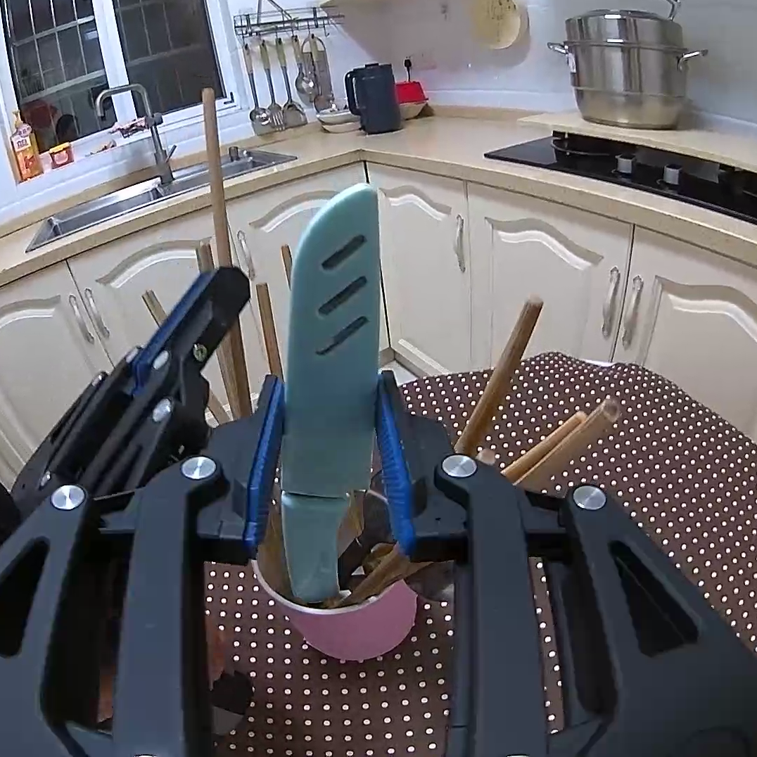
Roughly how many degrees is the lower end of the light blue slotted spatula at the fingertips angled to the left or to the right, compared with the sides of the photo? Left by 5°
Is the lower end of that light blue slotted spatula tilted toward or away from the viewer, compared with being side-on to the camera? Away
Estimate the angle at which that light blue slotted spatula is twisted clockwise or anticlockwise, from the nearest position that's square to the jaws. Clockwise by 4°
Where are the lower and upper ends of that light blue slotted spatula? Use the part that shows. (308, 603) and (345, 182)
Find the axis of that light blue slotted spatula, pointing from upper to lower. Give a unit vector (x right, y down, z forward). [-0.12, 0.83, 0.55]
